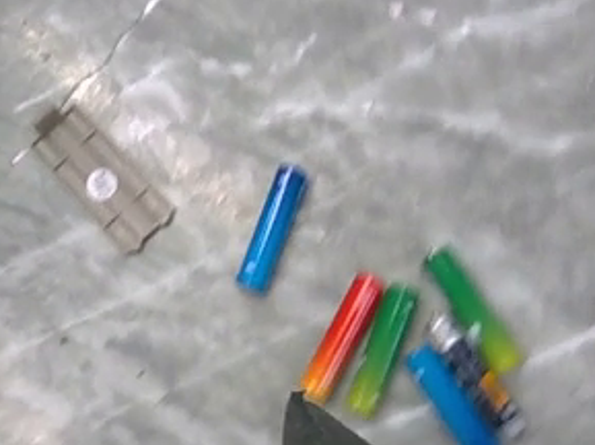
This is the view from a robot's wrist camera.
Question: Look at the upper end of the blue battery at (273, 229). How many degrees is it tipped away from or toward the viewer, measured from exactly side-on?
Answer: Away by 12 deg

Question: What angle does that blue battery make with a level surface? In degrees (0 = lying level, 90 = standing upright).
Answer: 2 deg

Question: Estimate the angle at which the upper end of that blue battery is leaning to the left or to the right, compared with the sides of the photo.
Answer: Right by 21 deg

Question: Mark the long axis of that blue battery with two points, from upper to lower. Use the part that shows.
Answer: (297, 166) and (249, 290)

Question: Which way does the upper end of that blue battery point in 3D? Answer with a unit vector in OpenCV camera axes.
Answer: (0.34, -0.91, 0.22)

